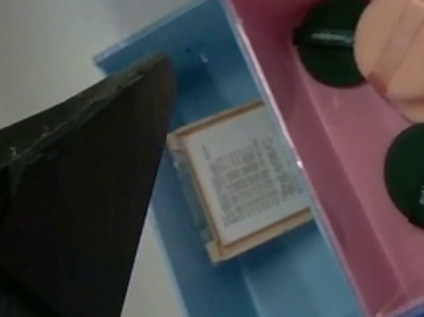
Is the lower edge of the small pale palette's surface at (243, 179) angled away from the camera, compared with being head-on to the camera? no
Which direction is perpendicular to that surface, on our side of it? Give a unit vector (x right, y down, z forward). x=-0.07, y=-0.20, z=-0.98
